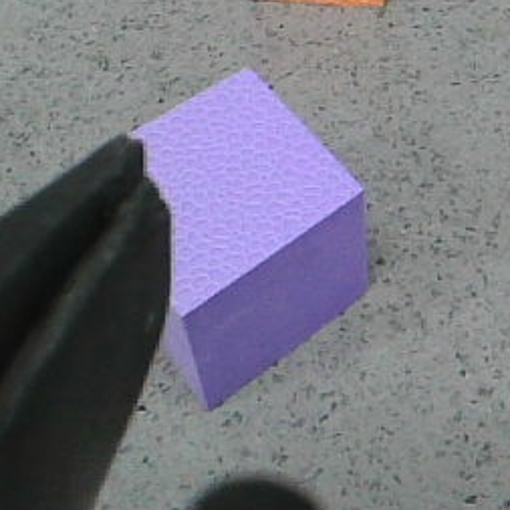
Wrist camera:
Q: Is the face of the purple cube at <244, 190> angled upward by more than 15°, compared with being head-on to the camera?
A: yep
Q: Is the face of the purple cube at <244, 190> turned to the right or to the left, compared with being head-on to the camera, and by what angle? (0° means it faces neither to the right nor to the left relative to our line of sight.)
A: 7° to the left
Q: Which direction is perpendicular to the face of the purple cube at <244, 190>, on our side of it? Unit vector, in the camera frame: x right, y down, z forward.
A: [-0.09, -0.50, -0.86]
